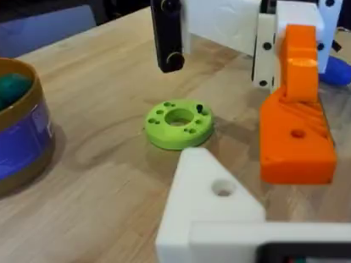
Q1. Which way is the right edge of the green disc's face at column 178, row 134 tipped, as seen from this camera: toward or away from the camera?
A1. toward

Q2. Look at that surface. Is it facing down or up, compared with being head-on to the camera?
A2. up

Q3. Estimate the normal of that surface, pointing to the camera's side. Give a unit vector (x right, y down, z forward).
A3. (-0.11, -0.74, -0.67)

